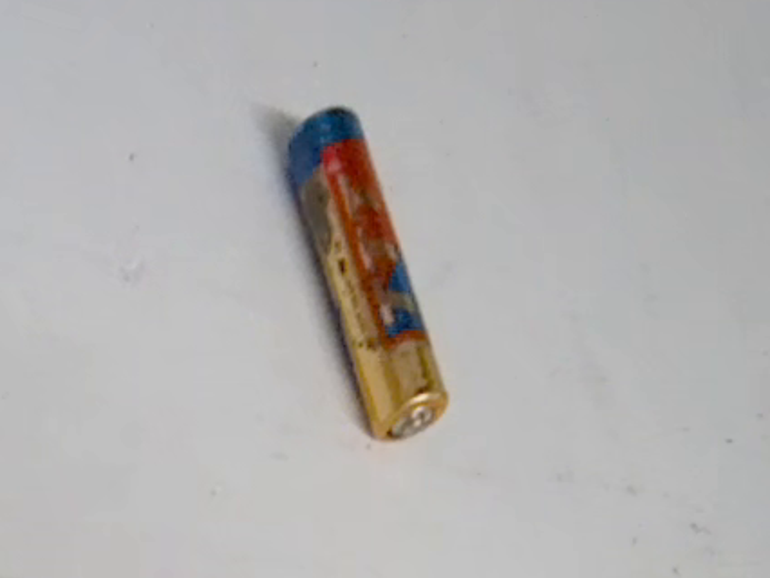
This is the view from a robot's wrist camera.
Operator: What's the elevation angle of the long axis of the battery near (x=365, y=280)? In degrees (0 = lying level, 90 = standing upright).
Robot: 0 degrees.
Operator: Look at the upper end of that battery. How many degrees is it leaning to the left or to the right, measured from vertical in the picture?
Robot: Left by 18 degrees.
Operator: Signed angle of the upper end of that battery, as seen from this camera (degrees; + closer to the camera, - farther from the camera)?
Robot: -27
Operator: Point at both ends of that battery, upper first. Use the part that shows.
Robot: (x=311, y=115) and (x=415, y=433)
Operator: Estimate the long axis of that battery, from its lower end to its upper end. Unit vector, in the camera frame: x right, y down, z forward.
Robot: (-0.36, -0.82, 0.44)
